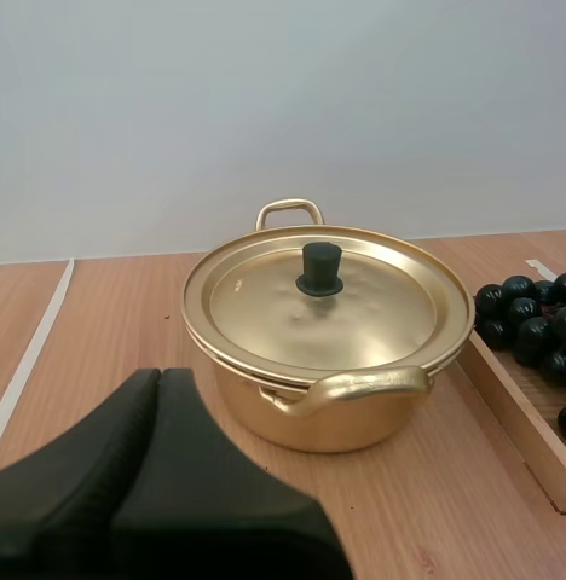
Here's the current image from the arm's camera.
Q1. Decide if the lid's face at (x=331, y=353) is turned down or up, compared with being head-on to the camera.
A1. up

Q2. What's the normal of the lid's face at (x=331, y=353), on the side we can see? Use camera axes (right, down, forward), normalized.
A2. [0.00, -0.83, -0.55]

